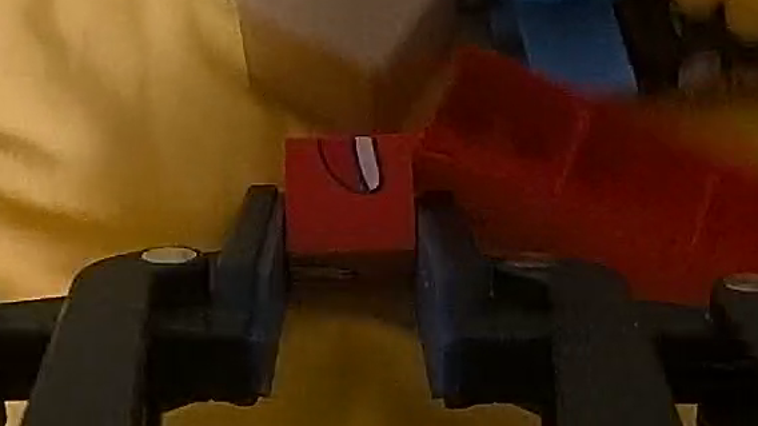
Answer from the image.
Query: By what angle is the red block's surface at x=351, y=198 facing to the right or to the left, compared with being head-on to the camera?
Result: 3° left.
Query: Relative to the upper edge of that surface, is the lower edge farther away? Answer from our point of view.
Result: No.
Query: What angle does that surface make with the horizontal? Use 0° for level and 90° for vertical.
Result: 7°.
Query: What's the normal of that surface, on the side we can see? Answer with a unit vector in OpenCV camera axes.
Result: x=-0.02, y=-0.43, z=-0.90
